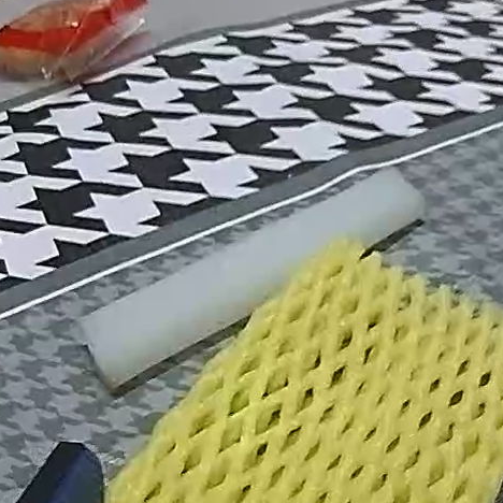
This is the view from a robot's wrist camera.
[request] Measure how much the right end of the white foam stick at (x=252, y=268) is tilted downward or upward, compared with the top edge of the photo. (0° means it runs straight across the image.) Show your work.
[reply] Ends: right (x=412, y=178); left (x=93, y=360)
Result: upward by 30 degrees
